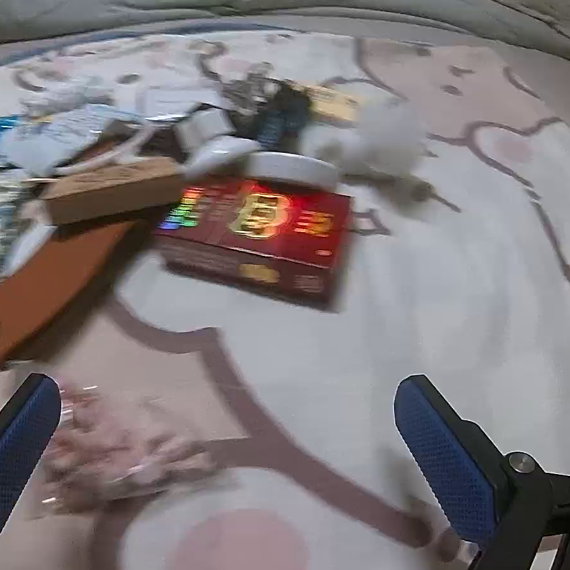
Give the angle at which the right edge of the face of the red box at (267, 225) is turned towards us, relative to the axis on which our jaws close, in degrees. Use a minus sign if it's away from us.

6

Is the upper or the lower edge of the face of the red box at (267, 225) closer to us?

lower

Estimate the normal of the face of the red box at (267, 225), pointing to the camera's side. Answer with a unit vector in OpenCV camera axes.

(0.01, -0.65, -0.76)

